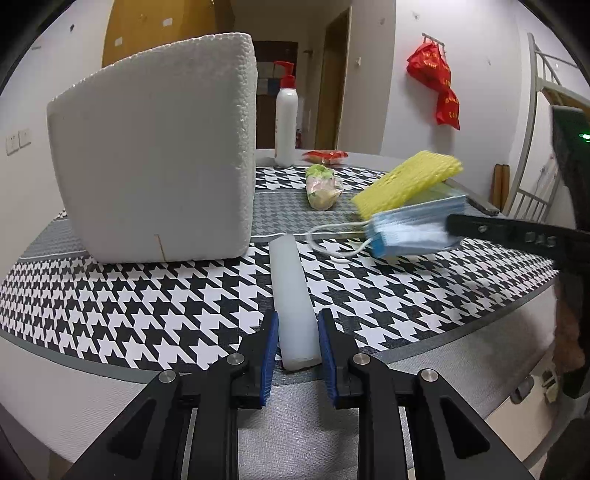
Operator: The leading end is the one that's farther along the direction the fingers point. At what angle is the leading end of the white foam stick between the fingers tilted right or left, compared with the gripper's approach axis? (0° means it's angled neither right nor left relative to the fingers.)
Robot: left by 9 deg
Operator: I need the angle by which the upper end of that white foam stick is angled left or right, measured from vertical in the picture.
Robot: left by 11 deg
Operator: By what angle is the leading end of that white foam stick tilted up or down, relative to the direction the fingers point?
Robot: up by 23 deg
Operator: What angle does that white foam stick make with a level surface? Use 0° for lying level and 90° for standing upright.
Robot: 0 deg
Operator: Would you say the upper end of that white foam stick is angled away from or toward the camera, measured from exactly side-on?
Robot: away
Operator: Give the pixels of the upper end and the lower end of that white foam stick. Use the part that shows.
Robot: (280, 235) and (305, 368)
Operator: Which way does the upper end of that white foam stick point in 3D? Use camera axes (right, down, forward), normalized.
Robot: (-0.15, -0.55, 0.82)
